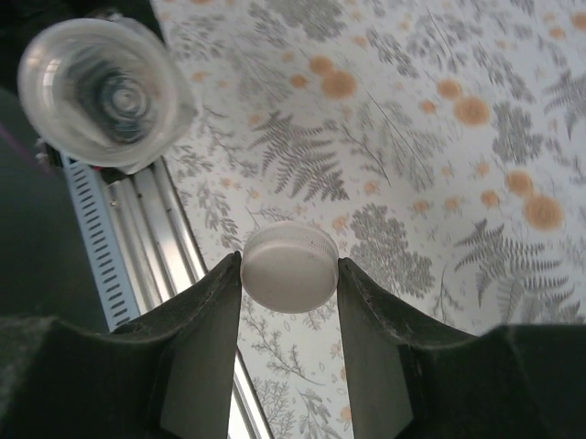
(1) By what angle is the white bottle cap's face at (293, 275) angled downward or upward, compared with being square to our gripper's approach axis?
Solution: Up by 21 degrees
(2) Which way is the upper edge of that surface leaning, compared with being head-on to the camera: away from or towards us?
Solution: Towards
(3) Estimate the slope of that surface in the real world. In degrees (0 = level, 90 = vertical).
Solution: 47 degrees
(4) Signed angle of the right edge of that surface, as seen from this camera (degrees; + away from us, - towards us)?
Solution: -4
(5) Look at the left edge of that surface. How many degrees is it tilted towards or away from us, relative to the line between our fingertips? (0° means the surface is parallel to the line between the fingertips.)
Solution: Away by 2 degrees
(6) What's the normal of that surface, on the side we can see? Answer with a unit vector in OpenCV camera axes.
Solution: (-0.05, 0.49, -0.87)
